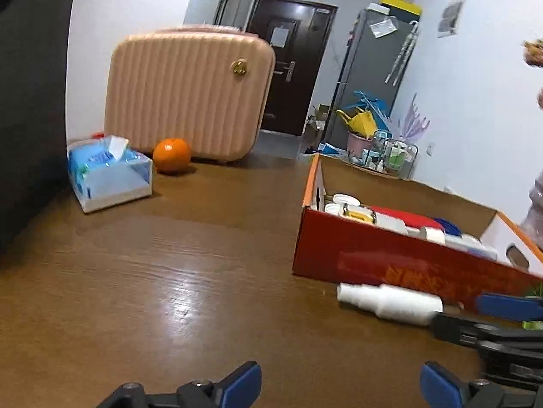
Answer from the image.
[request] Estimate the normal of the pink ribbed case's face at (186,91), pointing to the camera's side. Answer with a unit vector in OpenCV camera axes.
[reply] [-0.03, 0.38, -0.93]
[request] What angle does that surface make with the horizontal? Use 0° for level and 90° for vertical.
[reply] 89°.
